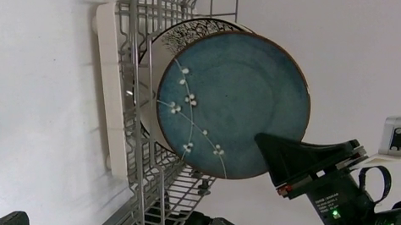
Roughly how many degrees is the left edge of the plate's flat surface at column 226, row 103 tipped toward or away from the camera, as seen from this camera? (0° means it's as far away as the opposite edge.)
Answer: 7° away
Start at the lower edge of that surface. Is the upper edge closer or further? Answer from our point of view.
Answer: Closer
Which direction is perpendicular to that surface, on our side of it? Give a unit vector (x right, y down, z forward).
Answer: x=-0.19, y=0.24, z=-0.95
